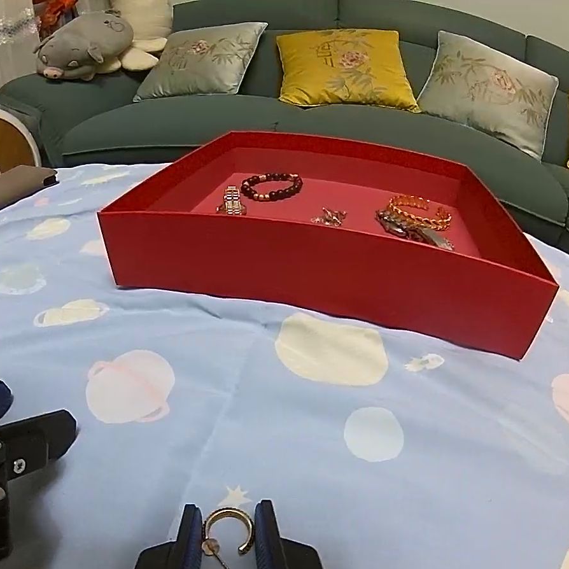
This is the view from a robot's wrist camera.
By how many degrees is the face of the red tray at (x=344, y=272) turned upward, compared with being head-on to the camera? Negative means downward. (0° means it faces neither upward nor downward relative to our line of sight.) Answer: -31
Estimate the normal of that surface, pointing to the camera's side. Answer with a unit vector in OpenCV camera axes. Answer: [-0.21, 0.54, -0.82]
